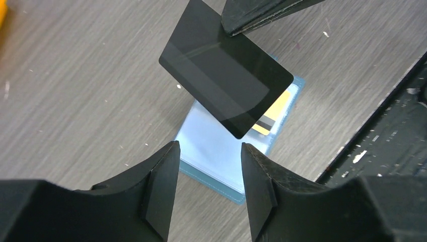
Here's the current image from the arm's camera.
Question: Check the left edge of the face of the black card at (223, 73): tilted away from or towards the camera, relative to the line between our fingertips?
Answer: Away from the camera.

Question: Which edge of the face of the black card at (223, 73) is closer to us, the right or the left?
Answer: The right edge.

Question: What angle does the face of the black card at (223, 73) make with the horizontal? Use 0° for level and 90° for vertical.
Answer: 26°.

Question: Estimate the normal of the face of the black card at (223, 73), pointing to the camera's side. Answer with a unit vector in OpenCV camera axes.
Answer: [-0.43, 0.17, -0.88]

